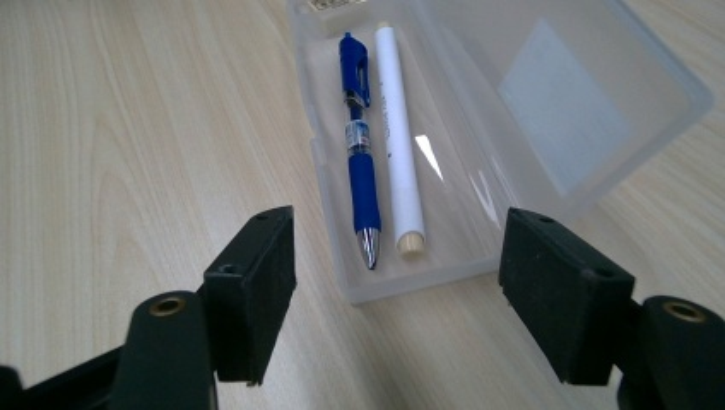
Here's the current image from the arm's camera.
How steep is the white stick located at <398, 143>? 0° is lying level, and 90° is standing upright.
0°
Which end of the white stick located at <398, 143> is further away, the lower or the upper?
upper
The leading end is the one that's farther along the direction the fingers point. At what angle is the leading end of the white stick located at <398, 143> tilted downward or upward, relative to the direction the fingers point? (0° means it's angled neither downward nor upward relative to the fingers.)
up by 43°
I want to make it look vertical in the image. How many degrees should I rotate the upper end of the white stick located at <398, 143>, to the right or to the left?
turn it right by 7°
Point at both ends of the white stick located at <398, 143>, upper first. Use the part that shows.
<383, 22> and <413, 255>
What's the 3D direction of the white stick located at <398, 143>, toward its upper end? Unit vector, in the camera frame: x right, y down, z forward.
x=-0.05, y=-0.87, z=0.49
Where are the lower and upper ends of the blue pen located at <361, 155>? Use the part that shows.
<369, 269> and <352, 32>
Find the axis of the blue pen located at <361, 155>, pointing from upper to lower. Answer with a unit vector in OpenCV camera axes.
x=0.06, y=0.87, z=-0.49
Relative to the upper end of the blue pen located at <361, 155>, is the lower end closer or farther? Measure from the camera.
closer
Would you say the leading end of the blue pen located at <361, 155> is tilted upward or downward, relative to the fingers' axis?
up
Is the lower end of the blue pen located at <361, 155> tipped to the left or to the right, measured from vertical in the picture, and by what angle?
right by 4°
